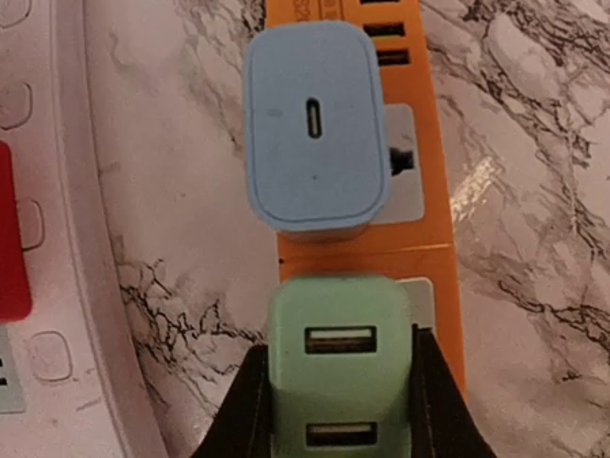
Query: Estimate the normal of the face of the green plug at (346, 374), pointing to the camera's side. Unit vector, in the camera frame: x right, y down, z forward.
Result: [-0.04, -0.10, -0.99]
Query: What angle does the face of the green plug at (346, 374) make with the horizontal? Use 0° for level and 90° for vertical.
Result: 2 deg.
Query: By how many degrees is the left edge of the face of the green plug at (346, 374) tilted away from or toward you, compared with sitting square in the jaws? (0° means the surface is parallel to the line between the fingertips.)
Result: 0 deg.
